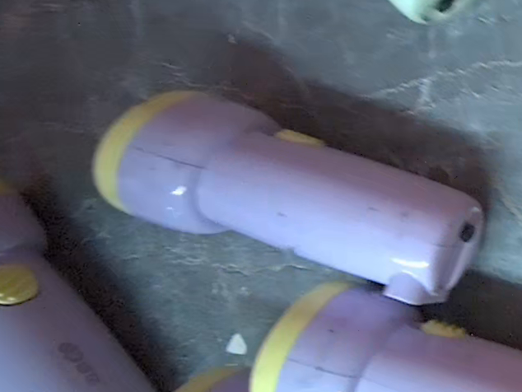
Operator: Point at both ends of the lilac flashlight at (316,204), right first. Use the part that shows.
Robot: (471,262) and (110,127)
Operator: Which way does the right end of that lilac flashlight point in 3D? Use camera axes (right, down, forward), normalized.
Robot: [0.70, 0.36, -0.62]
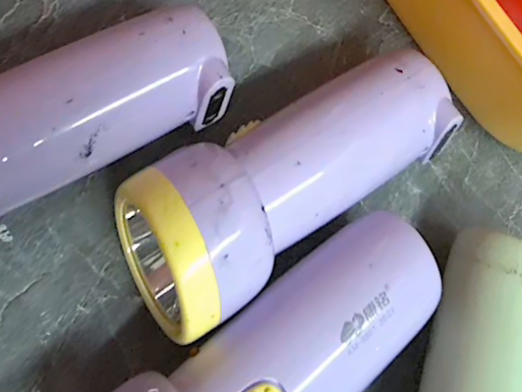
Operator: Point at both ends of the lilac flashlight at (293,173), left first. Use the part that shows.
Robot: (135,282) and (438,72)
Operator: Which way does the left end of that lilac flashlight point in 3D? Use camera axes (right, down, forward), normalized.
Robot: [-0.76, 0.45, -0.46]
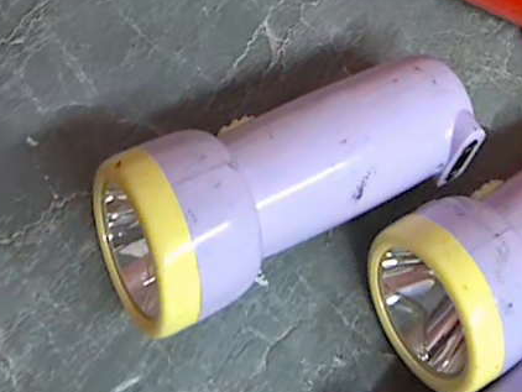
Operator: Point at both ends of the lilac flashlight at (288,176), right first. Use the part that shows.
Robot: (464,90) and (106,264)
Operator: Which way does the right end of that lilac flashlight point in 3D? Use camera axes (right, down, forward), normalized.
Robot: [0.80, -0.35, 0.49]
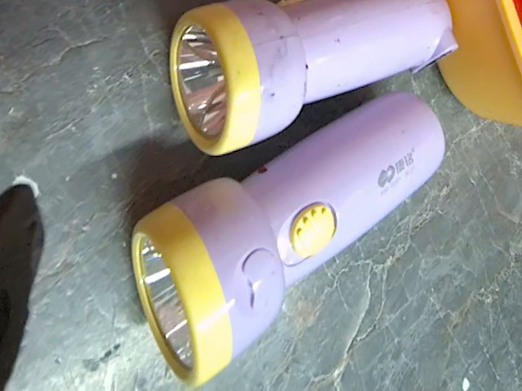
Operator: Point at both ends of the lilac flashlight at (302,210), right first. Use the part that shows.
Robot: (433,112) and (149,324)
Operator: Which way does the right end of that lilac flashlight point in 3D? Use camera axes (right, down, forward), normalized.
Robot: [0.78, -0.43, 0.46]
